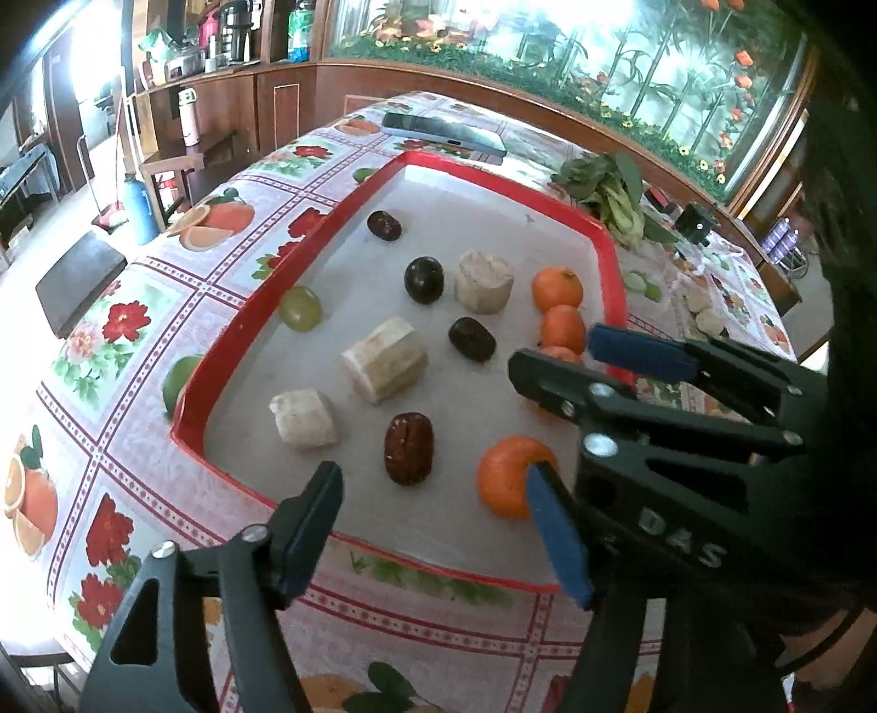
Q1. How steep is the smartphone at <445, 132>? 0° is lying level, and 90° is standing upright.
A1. 0 degrees

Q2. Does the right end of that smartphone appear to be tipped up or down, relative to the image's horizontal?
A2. Down

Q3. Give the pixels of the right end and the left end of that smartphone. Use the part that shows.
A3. <508, 148> and <382, 122>

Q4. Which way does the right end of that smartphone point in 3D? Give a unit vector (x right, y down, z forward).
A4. (0.97, 0.12, 0.20)

